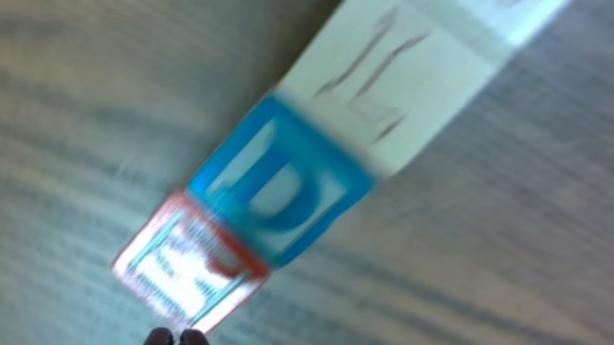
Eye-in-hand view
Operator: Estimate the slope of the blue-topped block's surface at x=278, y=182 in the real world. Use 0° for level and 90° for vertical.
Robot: 0 degrees
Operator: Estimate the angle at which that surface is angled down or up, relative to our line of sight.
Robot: 16 degrees down
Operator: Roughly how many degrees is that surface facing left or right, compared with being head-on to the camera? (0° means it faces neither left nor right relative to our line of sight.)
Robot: 5 degrees left
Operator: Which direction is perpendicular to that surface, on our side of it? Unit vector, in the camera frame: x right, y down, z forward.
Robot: [-0.03, 0.25, -0.97]
